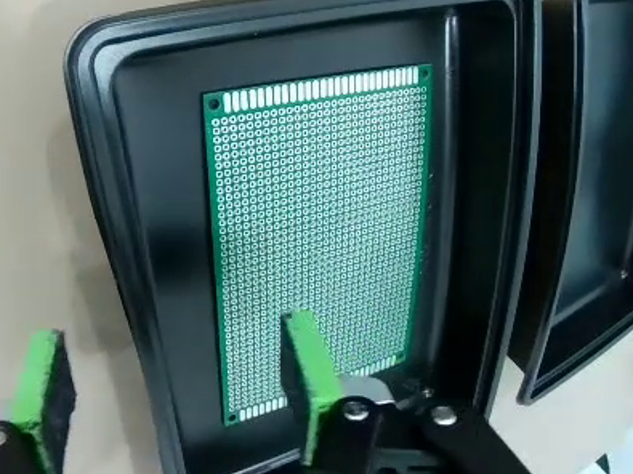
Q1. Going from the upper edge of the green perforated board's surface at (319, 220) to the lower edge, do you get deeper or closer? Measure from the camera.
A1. deeper

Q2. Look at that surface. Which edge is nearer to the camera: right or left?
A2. the left edge

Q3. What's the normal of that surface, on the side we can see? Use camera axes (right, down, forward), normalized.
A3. [0.52, 0.40, -0.76]

